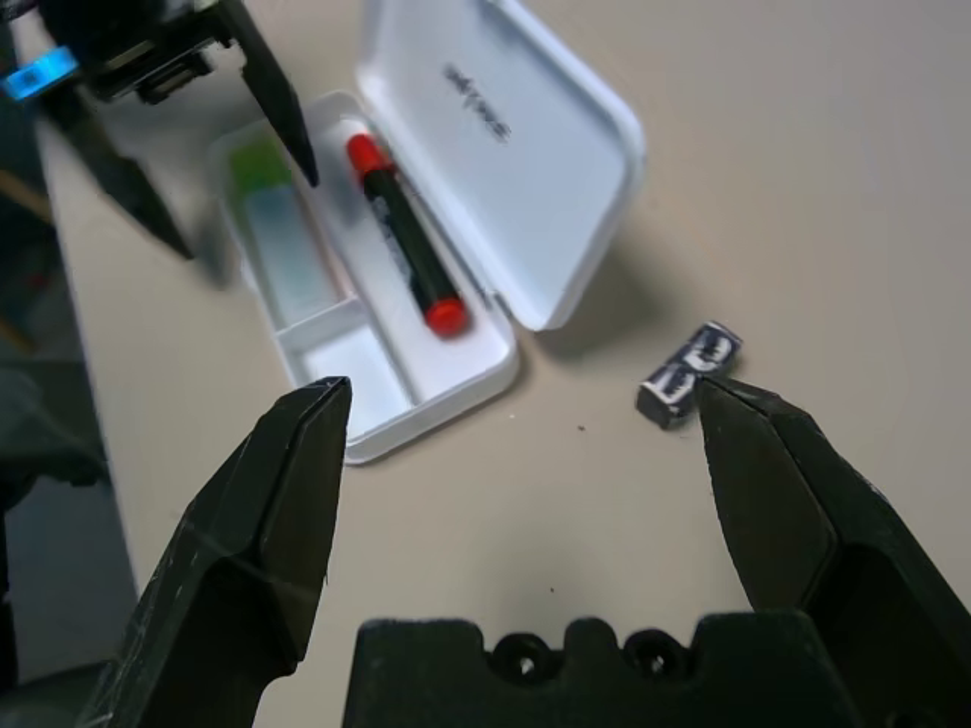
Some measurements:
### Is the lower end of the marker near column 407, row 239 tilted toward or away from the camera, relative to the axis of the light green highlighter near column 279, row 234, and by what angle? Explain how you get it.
Ends: lower column 454, row 335; upper column 356, row 135
Axis, upper to lower (right, down, forward): (0.40, 0.78, -0.48)
Other ends: lower column 309, row 320; upper column 247, row 140
Other axis, upper to lower: (0.40, 0.81, -0.43)
Result: 4 degrees toward the camera.

